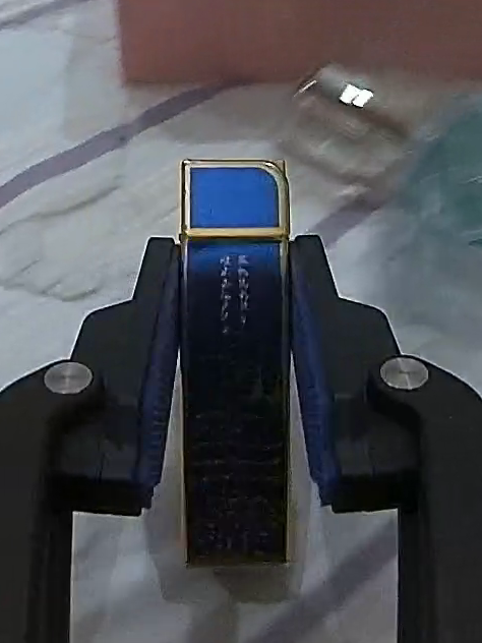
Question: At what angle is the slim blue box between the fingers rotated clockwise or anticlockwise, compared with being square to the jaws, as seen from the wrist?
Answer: Anticlockwise by 2°.

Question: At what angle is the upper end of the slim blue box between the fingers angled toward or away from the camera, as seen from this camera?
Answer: 0°.

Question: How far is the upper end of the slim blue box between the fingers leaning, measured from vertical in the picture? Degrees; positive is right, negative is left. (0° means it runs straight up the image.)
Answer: -2

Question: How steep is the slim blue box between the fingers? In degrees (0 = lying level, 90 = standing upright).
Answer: 21°.

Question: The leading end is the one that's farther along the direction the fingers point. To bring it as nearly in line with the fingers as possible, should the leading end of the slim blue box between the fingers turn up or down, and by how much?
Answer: Turn it down by 50°.

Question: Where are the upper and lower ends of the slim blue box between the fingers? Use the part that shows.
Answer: <229, 159> and <244, 566>

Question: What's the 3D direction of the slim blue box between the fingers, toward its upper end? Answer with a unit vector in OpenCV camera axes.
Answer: (-0.04, -1.00, 0.06)

